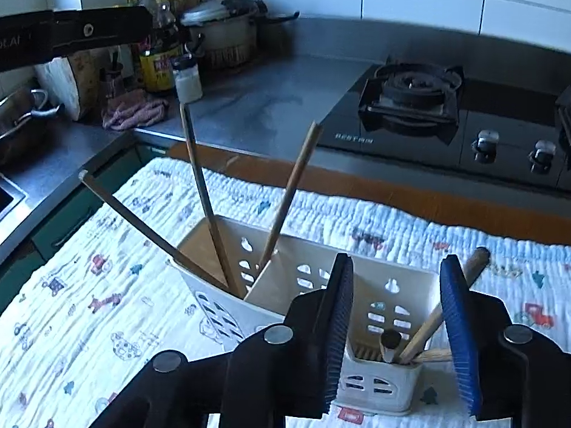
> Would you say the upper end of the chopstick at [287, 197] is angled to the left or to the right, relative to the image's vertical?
right
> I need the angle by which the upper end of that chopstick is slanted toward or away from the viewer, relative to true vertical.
away by 3 degrees
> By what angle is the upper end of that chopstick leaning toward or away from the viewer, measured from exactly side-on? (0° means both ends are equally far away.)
toward by 32 degrees
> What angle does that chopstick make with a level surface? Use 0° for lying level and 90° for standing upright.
65 degrees
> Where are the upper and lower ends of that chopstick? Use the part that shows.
[317, 122] and [260, 273]
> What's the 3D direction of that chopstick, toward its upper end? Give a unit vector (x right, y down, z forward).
x=0.31, y=-0.78, z=-0.55
